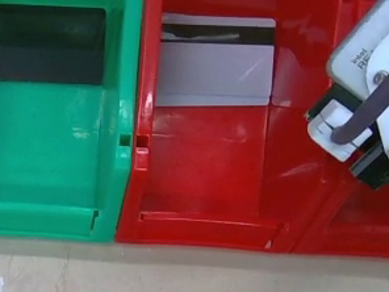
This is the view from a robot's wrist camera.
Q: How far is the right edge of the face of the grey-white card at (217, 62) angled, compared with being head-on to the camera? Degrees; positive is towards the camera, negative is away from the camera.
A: -19
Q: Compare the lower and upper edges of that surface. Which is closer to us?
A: The lower edge
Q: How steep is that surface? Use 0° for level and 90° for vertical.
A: 2 degrees
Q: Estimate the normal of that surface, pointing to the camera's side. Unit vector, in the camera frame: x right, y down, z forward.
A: x=0.28, y=-0.18, z=-0.94
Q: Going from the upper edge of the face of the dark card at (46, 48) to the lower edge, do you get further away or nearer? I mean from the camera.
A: Nearer
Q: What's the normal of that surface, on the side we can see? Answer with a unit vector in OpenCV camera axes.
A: x=0.28, y=-0.20, z=-0.94
